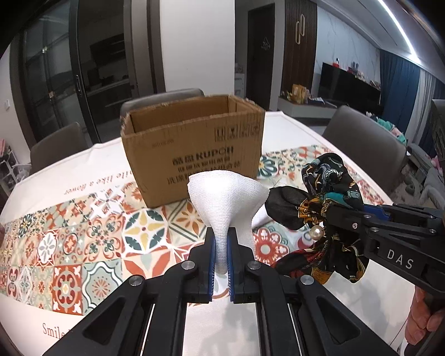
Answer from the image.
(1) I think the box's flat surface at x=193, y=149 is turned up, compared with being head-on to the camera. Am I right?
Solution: No.
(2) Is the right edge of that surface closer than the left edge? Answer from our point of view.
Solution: No.
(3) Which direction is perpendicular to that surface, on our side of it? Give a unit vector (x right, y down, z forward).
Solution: [0.37, 0.60, -0.71]
